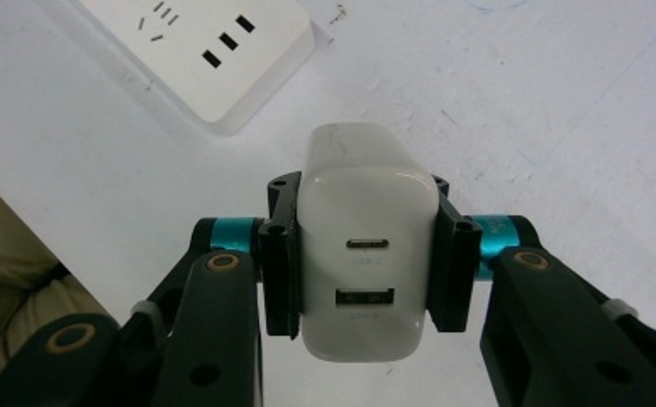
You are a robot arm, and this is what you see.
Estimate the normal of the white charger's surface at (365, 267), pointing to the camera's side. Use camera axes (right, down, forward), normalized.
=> [0.04, 0.28, -0.96]
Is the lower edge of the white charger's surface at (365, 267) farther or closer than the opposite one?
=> farther
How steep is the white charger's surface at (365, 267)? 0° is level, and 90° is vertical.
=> 21°
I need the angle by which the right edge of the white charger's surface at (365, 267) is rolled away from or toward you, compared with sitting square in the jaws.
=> away by 1°
